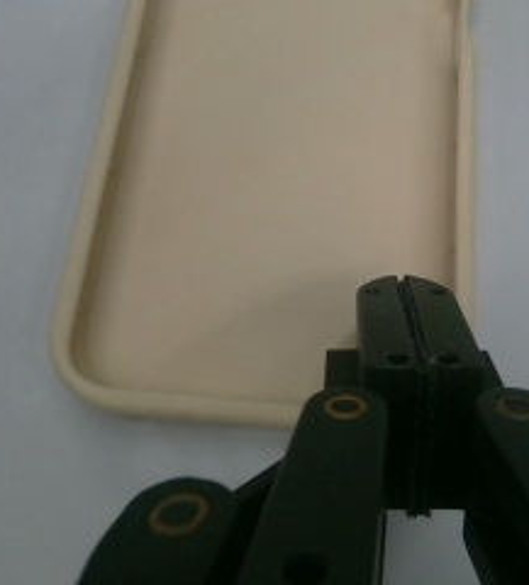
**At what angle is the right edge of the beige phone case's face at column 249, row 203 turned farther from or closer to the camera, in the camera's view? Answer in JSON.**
{"direction": "closer", "degrees": 2}

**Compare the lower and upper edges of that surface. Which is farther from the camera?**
Upper

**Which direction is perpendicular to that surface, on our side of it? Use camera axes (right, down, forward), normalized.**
[-0.01, -0.27, -0.96]

